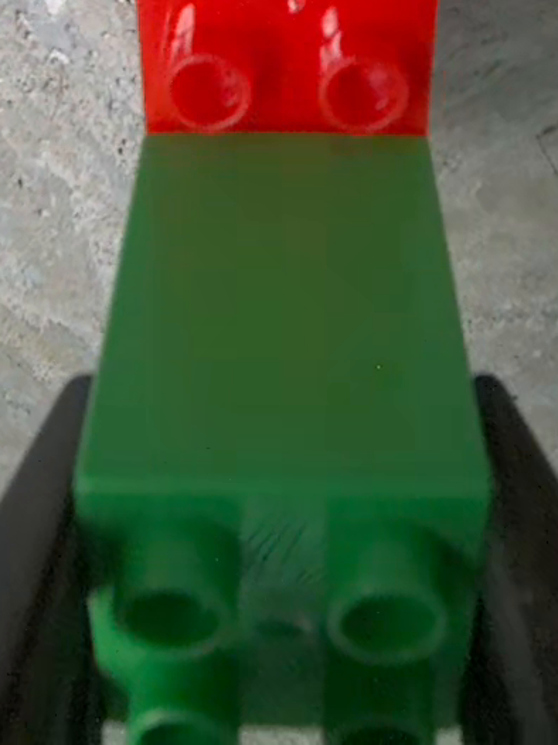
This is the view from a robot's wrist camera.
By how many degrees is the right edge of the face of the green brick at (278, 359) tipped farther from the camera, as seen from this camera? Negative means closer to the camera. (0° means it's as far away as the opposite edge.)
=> 2
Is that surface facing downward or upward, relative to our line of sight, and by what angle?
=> 37 deg upward
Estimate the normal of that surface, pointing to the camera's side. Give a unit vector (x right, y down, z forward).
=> [0.03, -0.59, -0.80]
